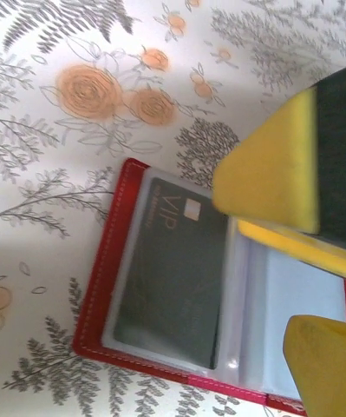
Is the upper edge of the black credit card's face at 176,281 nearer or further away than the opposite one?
Further away.

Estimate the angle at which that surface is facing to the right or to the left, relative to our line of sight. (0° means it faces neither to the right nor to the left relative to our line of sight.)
Right by 26 degrees.

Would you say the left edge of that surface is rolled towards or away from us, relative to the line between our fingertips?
Towards.

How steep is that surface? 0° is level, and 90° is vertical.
2 degrees.

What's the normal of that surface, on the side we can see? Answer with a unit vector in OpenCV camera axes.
[0.42, -0.33, -0.85]

